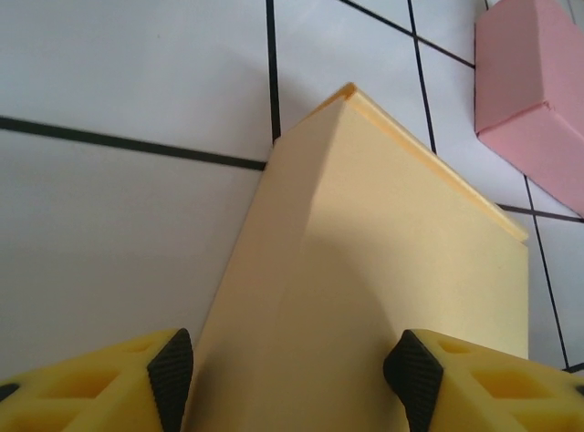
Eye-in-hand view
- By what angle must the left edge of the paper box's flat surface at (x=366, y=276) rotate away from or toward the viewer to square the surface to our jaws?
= Turn it away from the viewer by 33 degrees.
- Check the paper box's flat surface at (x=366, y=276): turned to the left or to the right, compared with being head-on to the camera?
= Right.
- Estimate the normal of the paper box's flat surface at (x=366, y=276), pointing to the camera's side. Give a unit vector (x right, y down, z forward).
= (0.54, -0.20, -0.82)
